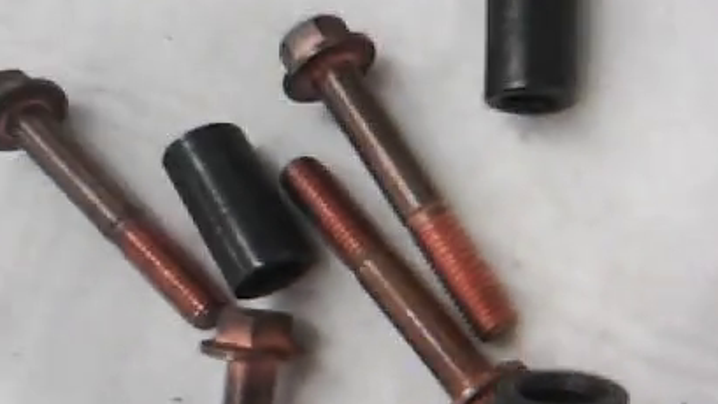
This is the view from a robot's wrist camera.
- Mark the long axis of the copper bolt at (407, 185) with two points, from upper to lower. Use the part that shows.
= (300, 23) and (505, 333)
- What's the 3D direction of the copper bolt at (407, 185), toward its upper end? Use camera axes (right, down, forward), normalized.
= x=-0.50, y=-0.79, z=0.35
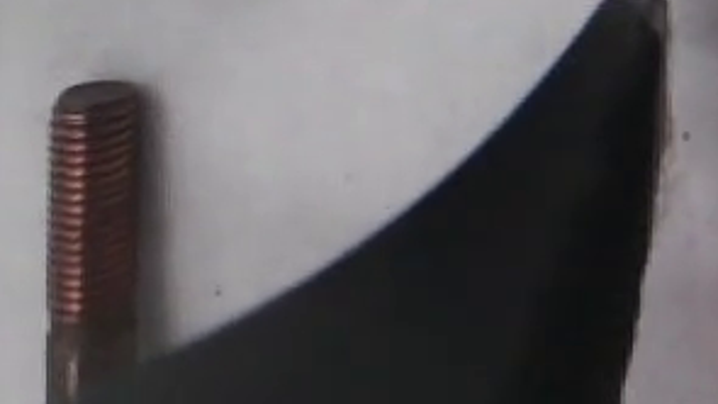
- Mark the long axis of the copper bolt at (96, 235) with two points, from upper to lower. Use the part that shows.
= (103, 81) and (91, 399)
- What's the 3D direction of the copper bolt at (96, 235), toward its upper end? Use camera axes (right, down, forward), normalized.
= x=0.02, y=-0.89, z=-0.46
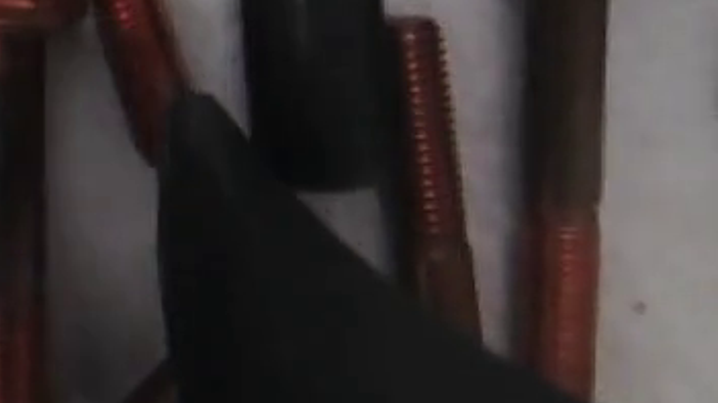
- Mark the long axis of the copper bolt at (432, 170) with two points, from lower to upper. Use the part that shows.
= (450, 337) and (416, 16)
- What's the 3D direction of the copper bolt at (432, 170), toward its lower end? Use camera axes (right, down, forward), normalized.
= x=0.06, y=0.94, z=0.33
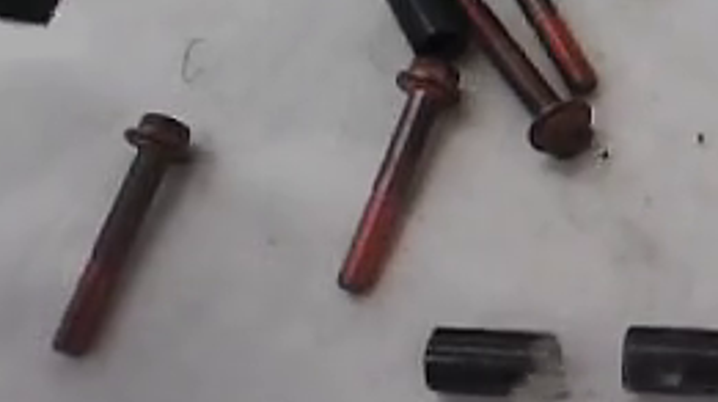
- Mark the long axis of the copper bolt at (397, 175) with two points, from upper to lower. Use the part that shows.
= (441, 60) and (352, 292)
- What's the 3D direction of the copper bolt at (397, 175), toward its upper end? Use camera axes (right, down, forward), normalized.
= x=0.34, y=-0.91, z=0.22
